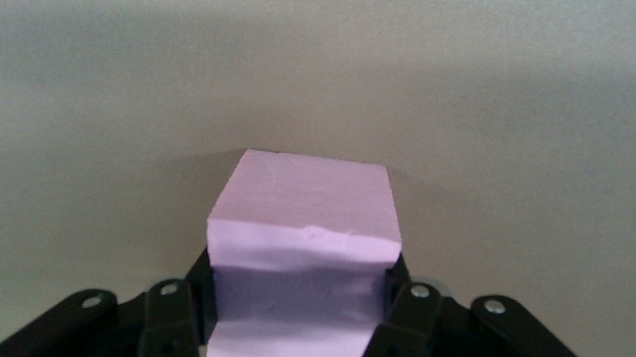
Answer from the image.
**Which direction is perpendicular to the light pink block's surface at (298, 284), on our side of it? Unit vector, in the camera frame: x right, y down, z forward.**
x=-0.01, y=0.43, z=-0.90

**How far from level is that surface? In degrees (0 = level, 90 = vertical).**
3 degrees.

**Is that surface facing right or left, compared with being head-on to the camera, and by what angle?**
Left by 4 degrees.

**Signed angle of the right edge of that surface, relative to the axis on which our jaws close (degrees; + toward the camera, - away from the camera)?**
-1

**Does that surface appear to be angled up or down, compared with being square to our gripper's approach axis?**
Down.

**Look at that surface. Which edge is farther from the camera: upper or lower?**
Lower.

